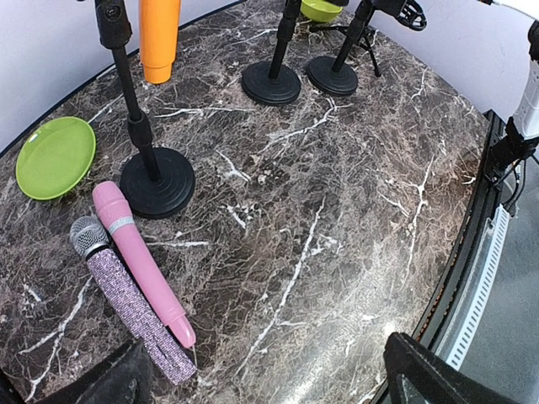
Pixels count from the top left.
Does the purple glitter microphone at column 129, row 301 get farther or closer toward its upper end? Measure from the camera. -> Farther
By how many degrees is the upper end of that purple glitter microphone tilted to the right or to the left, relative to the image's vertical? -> 33° left
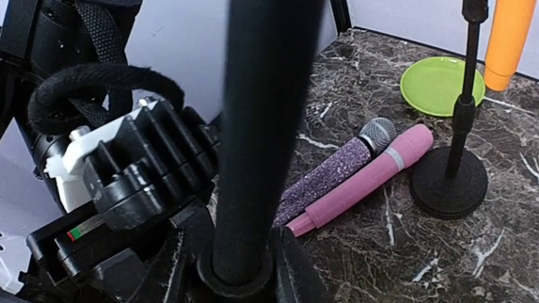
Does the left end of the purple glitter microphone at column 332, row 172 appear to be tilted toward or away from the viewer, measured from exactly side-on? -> Toward
